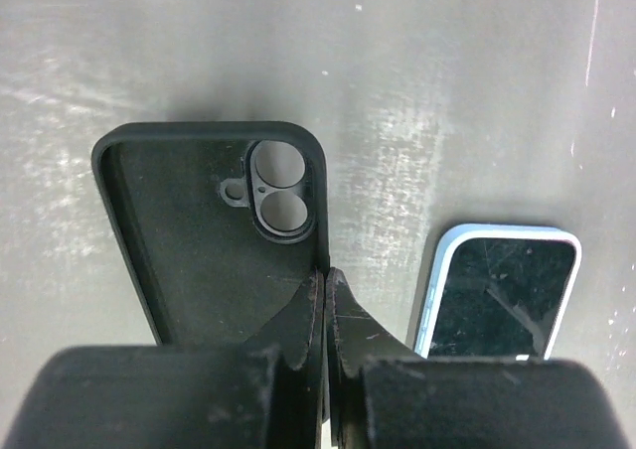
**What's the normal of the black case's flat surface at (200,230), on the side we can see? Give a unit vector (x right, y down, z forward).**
x=-0.06, y=0.43, z=-0.90

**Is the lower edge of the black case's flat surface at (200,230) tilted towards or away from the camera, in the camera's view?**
away

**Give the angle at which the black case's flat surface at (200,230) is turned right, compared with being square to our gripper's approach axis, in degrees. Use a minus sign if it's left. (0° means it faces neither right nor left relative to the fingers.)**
-2

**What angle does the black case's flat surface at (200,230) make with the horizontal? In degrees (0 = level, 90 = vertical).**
13 degrees

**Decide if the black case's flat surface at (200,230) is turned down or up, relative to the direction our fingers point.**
up

